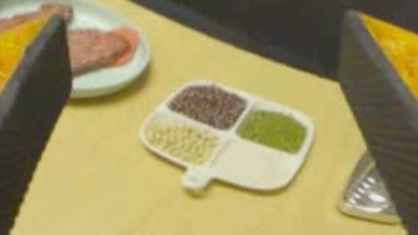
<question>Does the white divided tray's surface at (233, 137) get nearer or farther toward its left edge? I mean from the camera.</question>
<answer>nearer</answer>
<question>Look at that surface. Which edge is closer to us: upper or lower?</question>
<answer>the lower edge</answer>
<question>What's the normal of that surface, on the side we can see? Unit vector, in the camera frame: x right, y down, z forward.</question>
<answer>[0.23, -0.62, -0.75]</answer>
